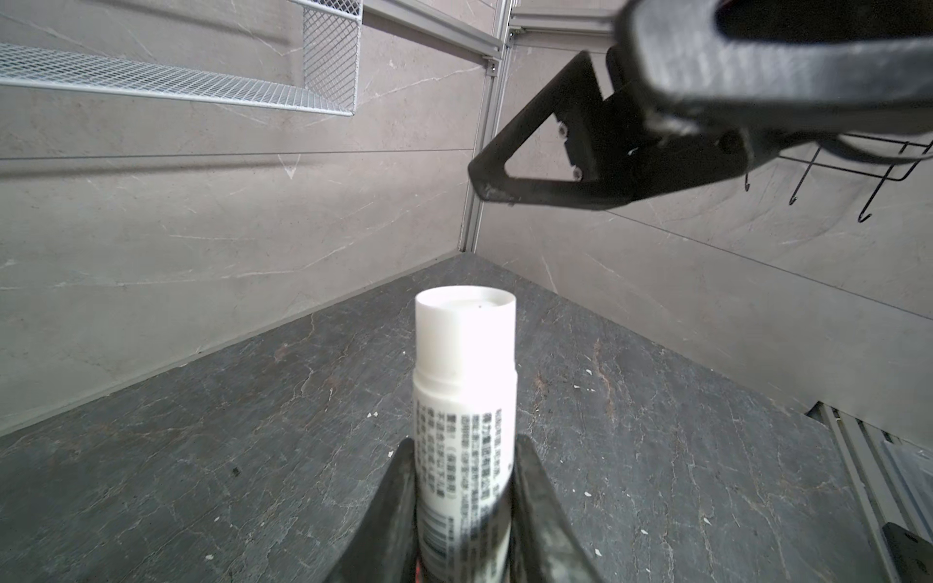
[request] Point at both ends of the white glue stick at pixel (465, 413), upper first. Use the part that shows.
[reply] (466, 286) and (465, 582)
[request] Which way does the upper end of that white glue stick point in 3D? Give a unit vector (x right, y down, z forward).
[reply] (0.00, -0.99, -0.13)
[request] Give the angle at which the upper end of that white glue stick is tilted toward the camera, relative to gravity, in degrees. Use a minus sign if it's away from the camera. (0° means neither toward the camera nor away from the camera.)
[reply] -20
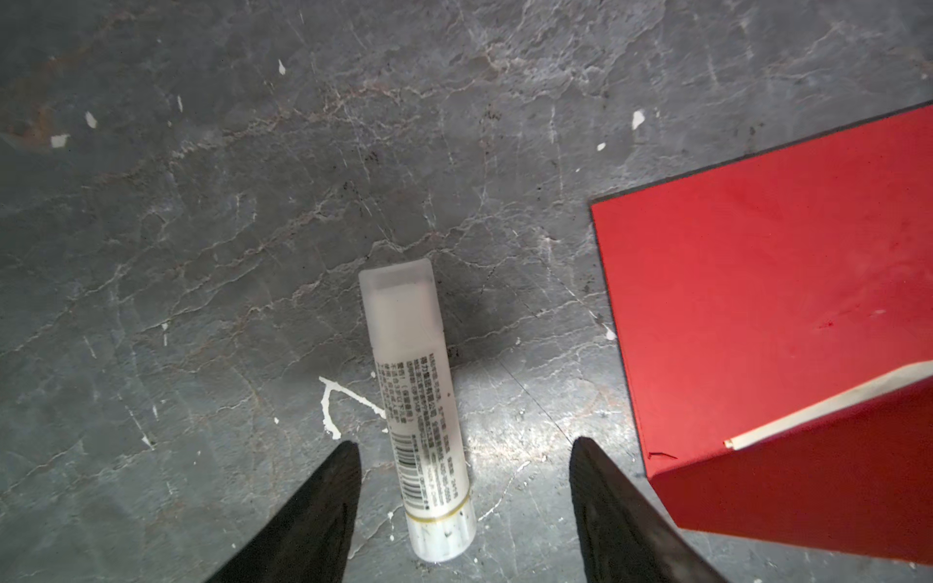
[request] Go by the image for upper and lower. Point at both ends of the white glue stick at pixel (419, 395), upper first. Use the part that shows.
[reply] (396, 264) and (448, 559)
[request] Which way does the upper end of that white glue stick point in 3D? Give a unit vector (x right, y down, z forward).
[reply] (-0.16, -0.97, -0.15)
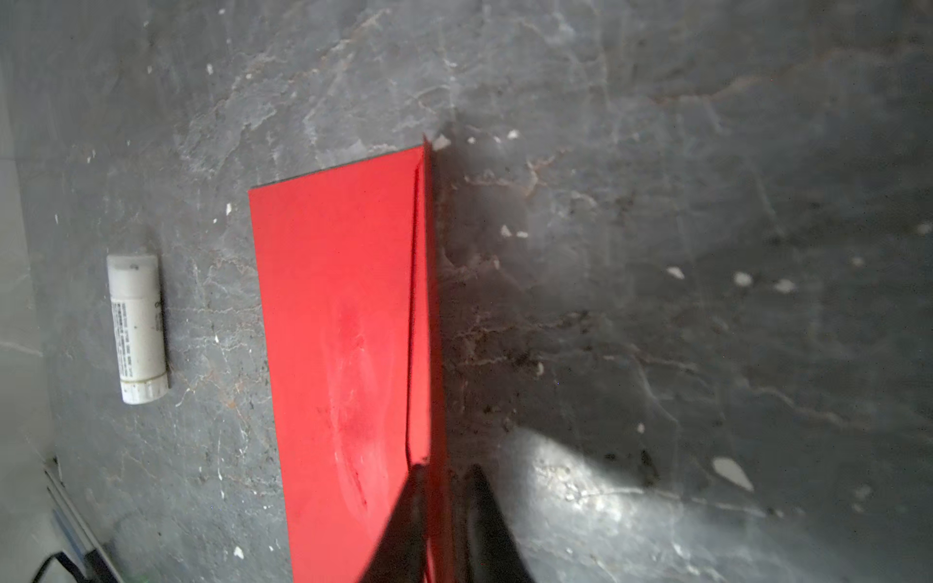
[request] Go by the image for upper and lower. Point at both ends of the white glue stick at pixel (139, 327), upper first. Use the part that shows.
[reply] (135, 253) and (142, 403)
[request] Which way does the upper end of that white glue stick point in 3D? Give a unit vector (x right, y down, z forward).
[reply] (0.10, -0.99, -0.14)
